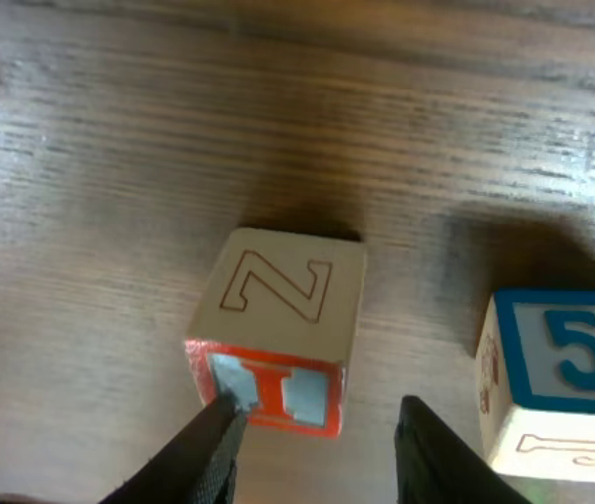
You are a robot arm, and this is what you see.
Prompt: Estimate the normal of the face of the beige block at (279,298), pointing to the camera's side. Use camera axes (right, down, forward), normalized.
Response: [0.02, -0.71, -0.70]

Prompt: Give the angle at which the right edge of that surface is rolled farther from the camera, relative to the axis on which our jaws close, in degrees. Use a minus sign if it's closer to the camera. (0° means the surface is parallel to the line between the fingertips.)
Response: 3

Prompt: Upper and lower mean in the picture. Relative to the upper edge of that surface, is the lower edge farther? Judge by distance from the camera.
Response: No

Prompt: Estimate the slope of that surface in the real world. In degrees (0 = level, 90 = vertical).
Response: 90°

